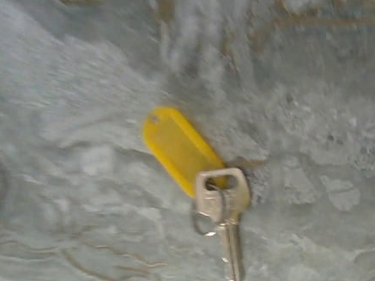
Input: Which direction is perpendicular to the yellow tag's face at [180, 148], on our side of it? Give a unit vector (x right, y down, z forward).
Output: (-0.49, -0.04, -0.87)
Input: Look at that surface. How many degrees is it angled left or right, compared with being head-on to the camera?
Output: 30° left
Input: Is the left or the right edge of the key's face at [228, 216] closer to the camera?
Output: Right
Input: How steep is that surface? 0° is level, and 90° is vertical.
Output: 1°
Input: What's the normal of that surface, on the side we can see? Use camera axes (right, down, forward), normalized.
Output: (-0.50, 0.00, -0.87)
